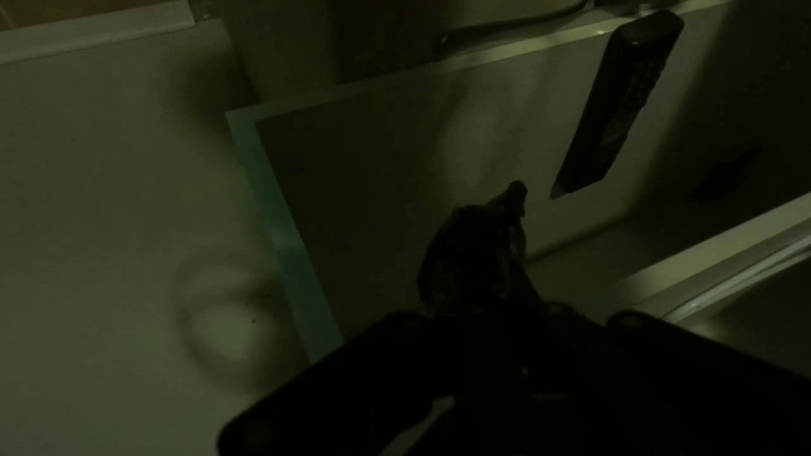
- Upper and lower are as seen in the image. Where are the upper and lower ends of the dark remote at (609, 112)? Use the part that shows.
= (656, 7) and (568, 203)
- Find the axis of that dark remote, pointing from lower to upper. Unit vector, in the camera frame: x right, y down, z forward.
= x=-0.06, y=-0.50, z=-0.86
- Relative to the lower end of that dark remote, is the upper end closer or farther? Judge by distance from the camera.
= Closer.
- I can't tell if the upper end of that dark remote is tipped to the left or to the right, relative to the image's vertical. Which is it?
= Right.
